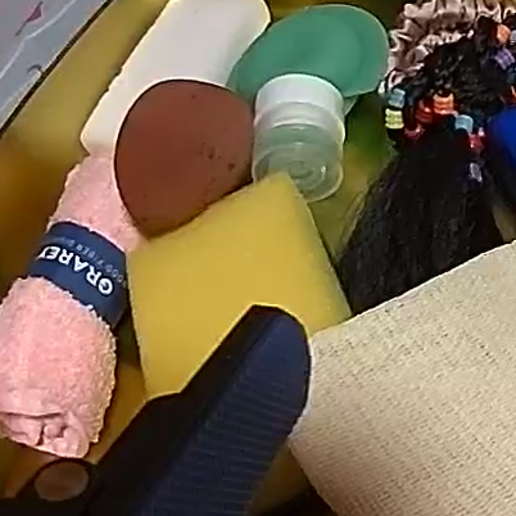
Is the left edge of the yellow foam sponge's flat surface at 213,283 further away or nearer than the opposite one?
further away
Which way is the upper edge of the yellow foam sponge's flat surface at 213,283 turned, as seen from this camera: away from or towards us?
away
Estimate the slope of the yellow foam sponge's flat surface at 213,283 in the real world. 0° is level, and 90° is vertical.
11 degrees
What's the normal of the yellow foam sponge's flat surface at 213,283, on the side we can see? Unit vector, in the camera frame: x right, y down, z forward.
(-0.46, -0.50, -0.73)
